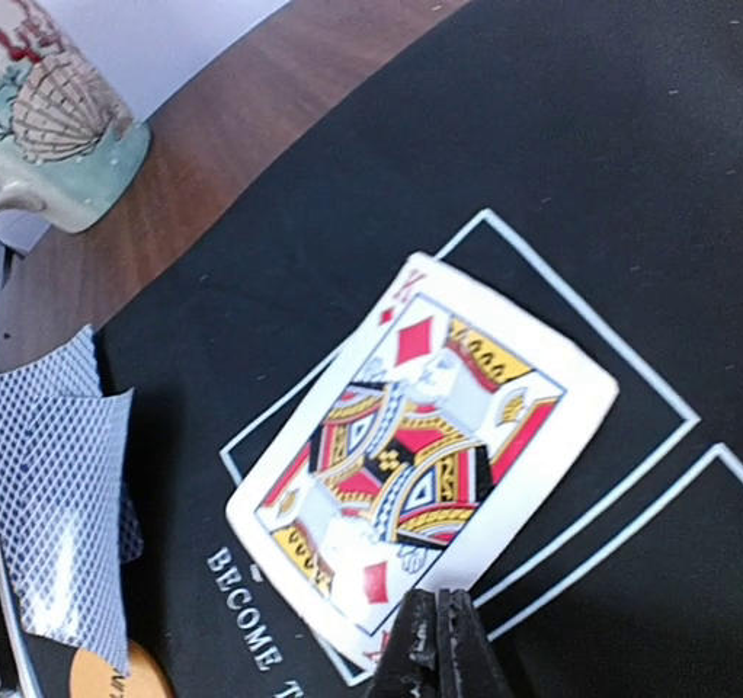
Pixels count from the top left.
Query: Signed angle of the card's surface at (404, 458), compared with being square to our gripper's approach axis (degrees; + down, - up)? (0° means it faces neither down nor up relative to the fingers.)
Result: -42
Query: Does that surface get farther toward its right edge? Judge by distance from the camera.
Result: Nope
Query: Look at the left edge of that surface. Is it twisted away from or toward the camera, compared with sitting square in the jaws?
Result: Away from the camera
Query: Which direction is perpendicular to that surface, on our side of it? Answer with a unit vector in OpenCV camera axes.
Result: [-0.43, -0.30, -0.85]
